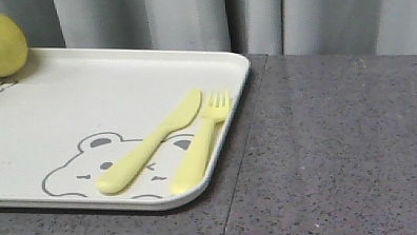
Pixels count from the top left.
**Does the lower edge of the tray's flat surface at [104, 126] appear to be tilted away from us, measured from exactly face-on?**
no

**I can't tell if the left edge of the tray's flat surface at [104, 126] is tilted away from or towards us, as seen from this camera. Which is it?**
away from us

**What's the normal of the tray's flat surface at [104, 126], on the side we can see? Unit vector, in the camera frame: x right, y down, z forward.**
[-0.12, -0.88, -0.47]

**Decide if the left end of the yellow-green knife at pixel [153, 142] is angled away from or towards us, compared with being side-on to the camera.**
towards us

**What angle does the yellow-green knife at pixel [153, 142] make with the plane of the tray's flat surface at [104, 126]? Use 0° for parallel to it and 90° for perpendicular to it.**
2 degrees

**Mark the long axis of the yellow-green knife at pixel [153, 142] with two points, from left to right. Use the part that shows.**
[102, 192] and [203, 93]

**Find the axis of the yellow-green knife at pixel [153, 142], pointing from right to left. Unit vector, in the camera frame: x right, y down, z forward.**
[-0.40, 0.44, -0.80]

